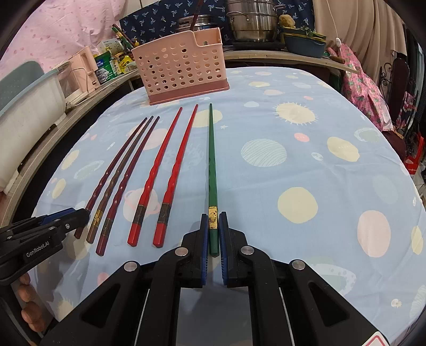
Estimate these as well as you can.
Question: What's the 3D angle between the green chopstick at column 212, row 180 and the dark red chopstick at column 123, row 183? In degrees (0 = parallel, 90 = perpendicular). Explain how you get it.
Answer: Ends: lower column 214, row 257; upper column 210, row 103
Axis, upper to lower (right, down, forward): (0.02, 0.71, -0.70)
Other ends: upper column 158, row 116; lower column 99, row 255
Other axis, lower to upper: (0.05, -0.75, 0.66)
Result: 5°

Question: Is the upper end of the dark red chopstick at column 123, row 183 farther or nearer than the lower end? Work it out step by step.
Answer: Ends: upper column 158, row 116; lower column 99, row 255
Axis, lower to upper (right, down, forward): (0.05, -0.75, 0.66)
Result: farther

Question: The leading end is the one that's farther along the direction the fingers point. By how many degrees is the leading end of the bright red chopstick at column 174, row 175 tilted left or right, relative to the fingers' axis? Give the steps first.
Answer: Ends: upper column 197, row 104; lower column 157, row 247
Axis, lower to upper (right, down, forward): (0.06, -0.74, 0.67)
Fingers: (0.00, -0.22, 0.98)
Result: 4° right

